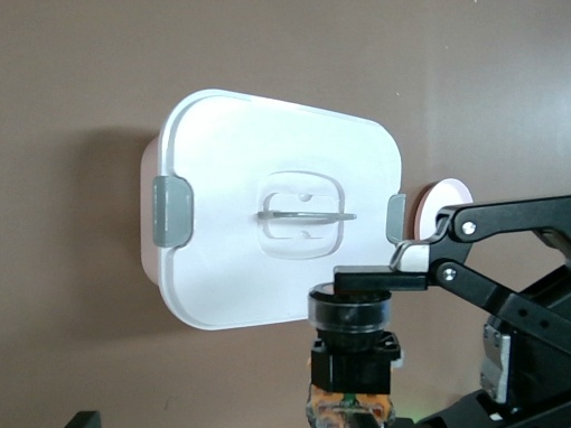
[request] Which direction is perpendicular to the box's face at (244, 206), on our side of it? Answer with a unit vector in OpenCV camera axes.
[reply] [0.60, 0.01, -0.80]
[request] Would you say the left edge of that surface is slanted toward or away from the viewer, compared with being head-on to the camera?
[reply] toward
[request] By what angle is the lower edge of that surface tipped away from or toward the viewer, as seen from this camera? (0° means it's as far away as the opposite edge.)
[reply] 1 deg toward
